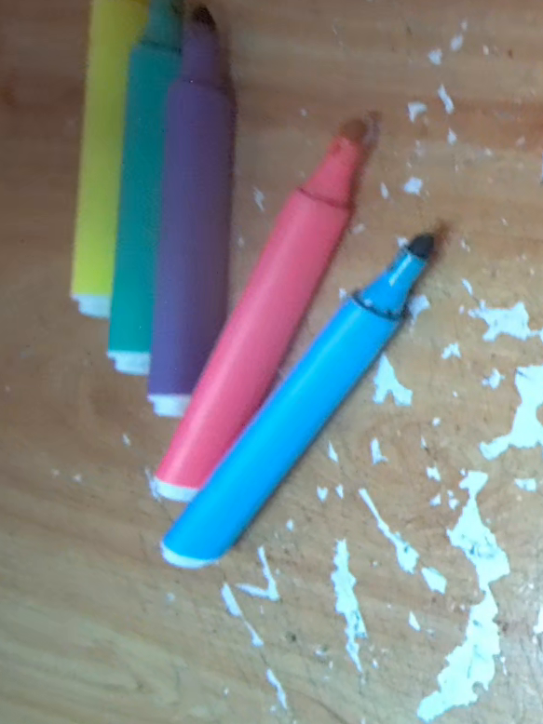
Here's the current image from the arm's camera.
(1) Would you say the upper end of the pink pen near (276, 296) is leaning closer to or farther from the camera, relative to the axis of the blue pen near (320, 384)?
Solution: Farther
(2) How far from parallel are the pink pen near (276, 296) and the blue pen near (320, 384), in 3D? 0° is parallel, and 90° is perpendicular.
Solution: 13°
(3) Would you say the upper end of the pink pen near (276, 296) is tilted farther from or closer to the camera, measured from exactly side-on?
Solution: Closer
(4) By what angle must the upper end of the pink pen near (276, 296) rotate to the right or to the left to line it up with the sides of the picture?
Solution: Turn it 26° left
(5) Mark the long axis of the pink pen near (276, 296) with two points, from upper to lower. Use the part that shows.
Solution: (365, 116) and (174, 499)
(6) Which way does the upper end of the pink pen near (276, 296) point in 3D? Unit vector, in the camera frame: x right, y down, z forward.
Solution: x=0.34, y=-0.88, z=-0.34
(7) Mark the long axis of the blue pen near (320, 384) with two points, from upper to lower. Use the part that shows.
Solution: (434, 236) and (179, 567)
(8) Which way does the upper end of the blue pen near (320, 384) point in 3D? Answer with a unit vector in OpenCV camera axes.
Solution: x=0.45, y=-0.74, z=-0.49
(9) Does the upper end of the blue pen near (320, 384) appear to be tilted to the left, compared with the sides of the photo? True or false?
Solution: False
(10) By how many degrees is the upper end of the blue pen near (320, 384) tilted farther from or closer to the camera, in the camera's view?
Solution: 31° closer
